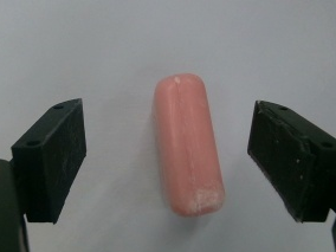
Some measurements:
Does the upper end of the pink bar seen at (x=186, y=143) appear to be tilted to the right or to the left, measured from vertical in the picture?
Left
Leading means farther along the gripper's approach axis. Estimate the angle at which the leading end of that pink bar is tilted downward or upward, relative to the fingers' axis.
59 degrees up
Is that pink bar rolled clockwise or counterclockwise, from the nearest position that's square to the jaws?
CCW
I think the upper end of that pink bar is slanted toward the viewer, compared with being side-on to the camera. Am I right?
No
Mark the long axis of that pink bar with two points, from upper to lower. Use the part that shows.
(x=175, y=74) and (x=197, y=215)
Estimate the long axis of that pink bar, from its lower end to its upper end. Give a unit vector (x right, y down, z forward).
[-0.14, -0.97, 0.22]
